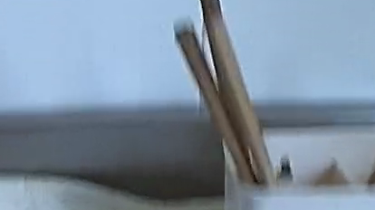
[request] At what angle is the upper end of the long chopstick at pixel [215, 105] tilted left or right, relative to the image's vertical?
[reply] 24 deg left.
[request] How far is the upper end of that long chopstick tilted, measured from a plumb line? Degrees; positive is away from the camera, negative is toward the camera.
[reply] -18
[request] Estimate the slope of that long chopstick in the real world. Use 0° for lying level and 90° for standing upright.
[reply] 63 deg.
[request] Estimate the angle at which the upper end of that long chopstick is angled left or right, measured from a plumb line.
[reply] 21 deg left.
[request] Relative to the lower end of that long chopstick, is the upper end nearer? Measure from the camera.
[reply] Yes.
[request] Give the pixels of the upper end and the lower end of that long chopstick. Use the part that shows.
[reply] [179, 23] and [252, 186]
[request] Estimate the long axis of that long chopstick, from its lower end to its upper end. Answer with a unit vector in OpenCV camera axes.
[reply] (-0.36, -0.72, -0.60)
